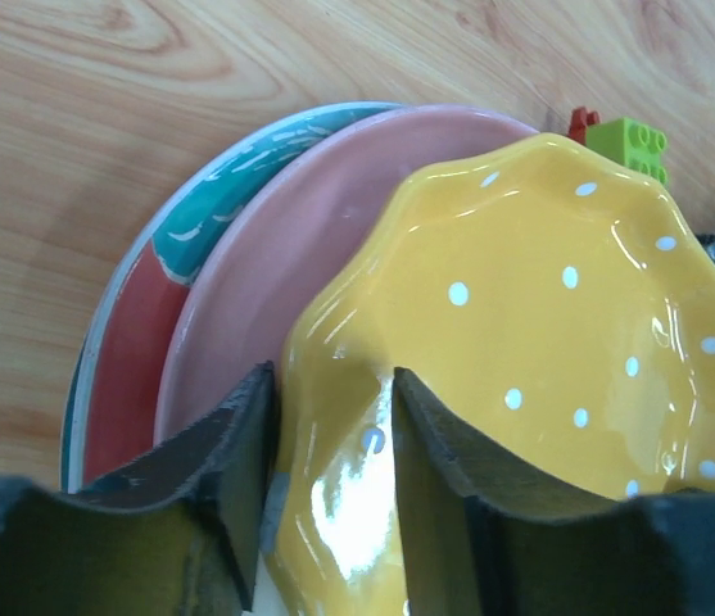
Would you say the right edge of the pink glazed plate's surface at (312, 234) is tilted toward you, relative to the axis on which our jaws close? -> no
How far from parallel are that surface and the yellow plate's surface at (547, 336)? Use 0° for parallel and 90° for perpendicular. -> 5°
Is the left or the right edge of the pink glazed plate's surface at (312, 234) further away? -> right
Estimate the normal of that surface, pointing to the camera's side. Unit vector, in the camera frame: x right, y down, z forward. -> (0.53, 0.06, -0.84)
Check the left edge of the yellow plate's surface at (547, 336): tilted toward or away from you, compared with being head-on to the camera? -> toward
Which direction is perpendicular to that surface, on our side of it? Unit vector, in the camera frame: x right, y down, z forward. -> (0.49, -0.02, -0.87)
